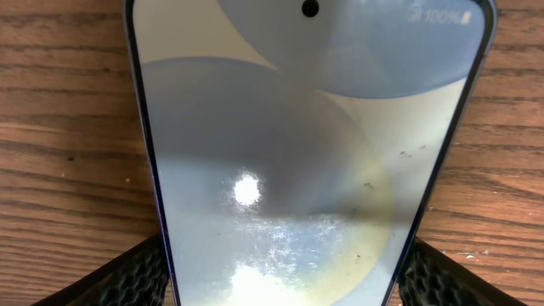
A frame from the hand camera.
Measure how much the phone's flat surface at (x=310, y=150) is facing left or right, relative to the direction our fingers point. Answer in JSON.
{"direction": "left", "degrees": 1}
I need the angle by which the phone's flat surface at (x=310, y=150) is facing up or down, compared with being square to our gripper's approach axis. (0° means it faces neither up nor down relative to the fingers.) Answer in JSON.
{"direction": "down", "degrees": 2}
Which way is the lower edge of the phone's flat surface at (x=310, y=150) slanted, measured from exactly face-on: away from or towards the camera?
away
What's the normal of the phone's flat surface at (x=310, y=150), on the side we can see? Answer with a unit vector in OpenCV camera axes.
(-0.02, 0.47, -0.88)
